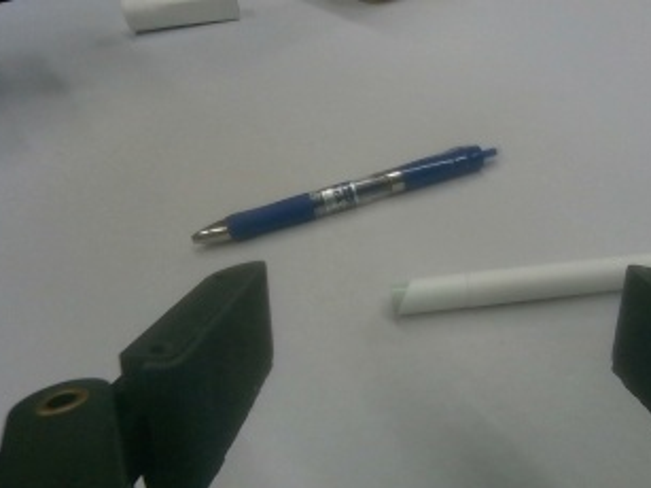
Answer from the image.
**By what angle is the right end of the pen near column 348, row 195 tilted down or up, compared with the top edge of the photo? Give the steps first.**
Ends: right column 497, row 151; left column 192, row 241
Result: 16° up

